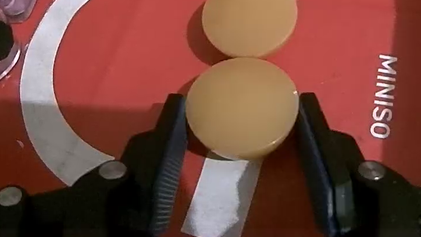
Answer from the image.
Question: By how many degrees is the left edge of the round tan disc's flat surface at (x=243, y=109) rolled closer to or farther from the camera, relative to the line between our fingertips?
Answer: 5 degrees farther from the camera.

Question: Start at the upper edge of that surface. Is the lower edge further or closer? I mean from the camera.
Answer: Closer.

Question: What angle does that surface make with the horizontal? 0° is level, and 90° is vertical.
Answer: 6 degrees.

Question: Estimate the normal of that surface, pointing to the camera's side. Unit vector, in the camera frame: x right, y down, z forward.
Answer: x=-0.16, y=-0.41, z=-0.90

